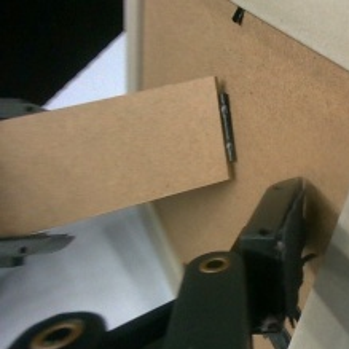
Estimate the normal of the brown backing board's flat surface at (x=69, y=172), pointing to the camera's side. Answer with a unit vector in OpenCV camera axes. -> x=-0.54, y=0.11, z=-0.84
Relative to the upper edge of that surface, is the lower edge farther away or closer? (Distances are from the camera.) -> Farther away.
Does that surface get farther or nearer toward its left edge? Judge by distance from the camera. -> Farther.
